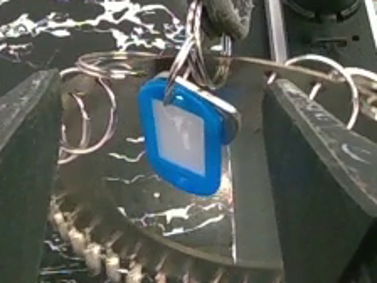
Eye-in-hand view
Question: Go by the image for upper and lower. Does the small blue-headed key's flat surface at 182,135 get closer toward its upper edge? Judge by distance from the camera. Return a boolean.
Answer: true

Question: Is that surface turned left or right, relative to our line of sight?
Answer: left

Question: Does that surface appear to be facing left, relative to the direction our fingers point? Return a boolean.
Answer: true

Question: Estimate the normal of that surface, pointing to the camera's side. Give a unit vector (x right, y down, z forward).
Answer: x=-0.50, y=0.64, z=-0.58

